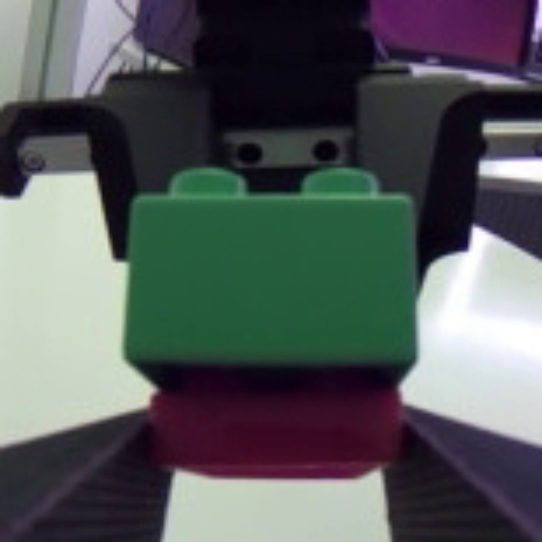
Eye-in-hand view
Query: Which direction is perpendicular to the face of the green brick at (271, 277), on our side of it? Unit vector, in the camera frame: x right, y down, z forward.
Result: (-0.04, -0.16, -0.99)
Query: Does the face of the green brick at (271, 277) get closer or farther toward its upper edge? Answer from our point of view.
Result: farther
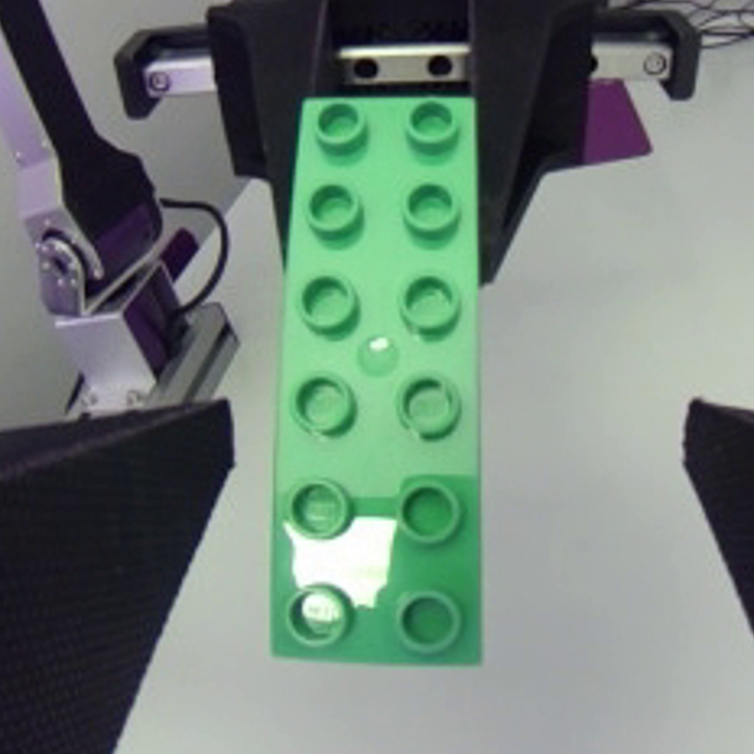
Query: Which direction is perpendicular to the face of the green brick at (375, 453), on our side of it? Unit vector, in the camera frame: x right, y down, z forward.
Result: (-0.13, -0.23, -0.96)
